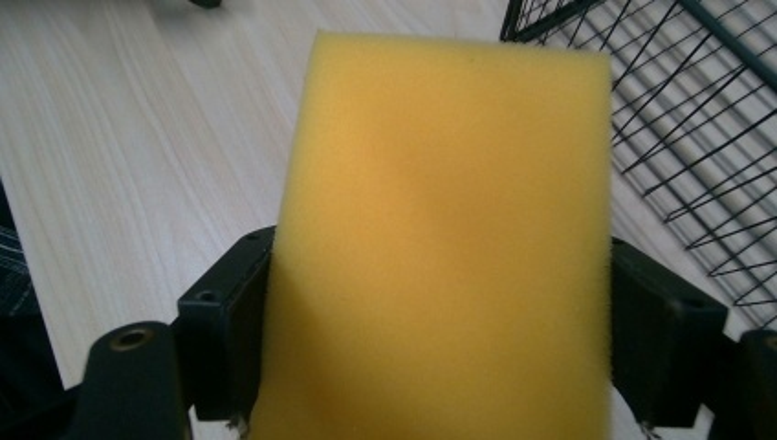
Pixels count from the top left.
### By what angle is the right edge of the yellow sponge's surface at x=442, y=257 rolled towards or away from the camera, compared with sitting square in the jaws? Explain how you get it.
Normal (right, down, forward): [-0.05, -0.16, -0.99]
Line between the fingertips: [1.00, 0.01, 0.01]
Result: towards by 4°

